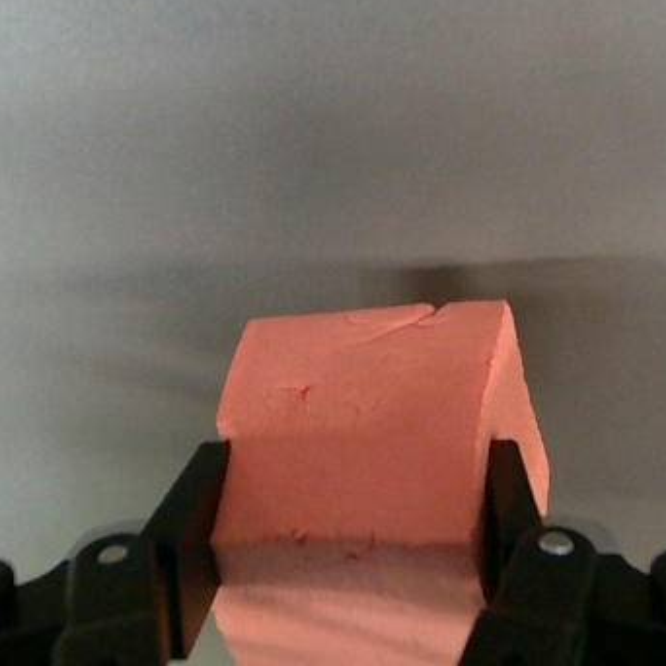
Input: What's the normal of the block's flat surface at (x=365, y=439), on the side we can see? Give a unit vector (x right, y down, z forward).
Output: [-0.28, -0.66, -0.70]
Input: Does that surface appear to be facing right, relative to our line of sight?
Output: No
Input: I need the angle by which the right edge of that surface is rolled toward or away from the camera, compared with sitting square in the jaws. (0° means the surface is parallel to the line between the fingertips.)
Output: 12 degrees toward
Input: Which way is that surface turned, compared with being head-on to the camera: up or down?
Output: Up
